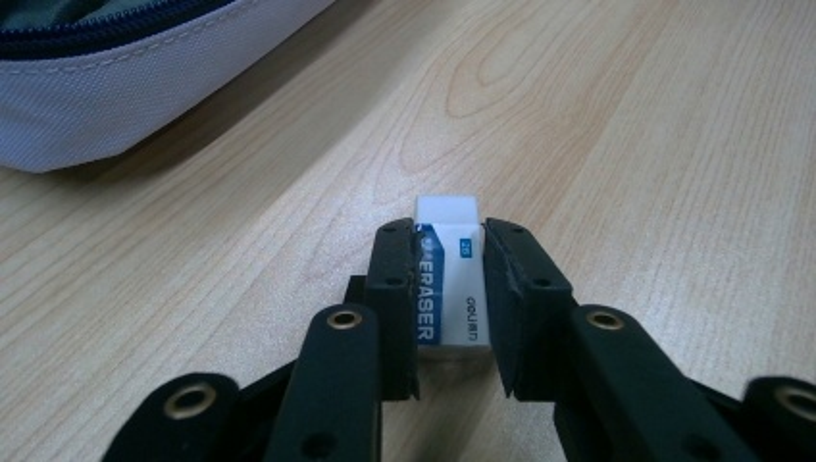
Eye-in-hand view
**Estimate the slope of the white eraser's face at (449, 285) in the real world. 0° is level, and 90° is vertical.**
7°

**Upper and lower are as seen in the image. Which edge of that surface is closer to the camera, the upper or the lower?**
the lower edge

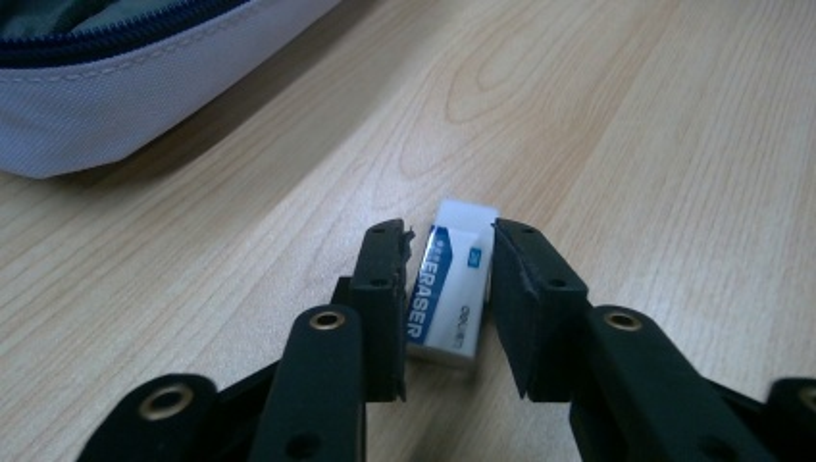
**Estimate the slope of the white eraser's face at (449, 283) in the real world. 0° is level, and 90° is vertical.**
2°

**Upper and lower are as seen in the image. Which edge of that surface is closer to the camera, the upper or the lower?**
the lower edge

